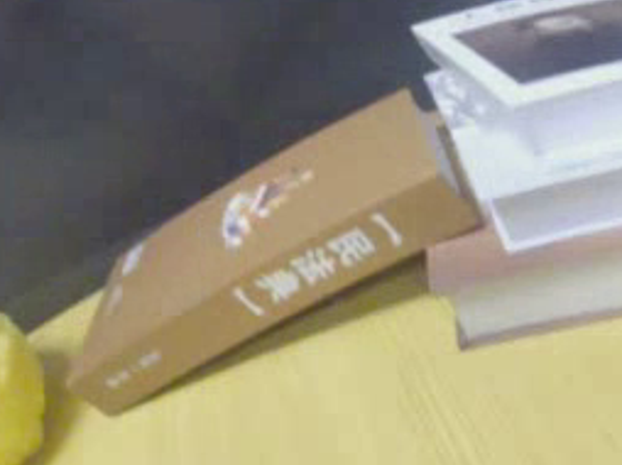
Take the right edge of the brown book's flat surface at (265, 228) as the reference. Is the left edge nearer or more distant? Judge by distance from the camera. more distant
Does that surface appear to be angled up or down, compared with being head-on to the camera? up
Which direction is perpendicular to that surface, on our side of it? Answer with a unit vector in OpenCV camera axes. [-0.59, -0.71, -0.38]
